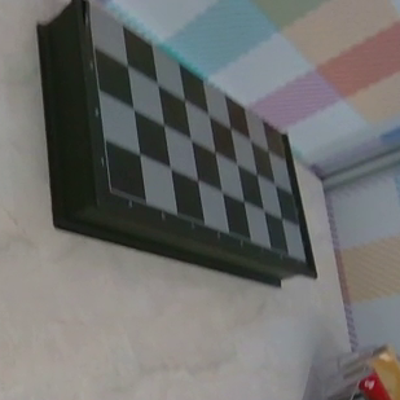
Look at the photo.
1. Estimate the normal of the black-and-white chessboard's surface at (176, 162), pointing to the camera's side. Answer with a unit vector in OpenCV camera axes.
x=0.82, y=-0.34, z=-0.45
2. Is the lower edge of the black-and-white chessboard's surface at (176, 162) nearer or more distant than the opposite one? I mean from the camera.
Nearer
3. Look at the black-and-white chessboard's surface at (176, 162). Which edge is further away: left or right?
The right edge
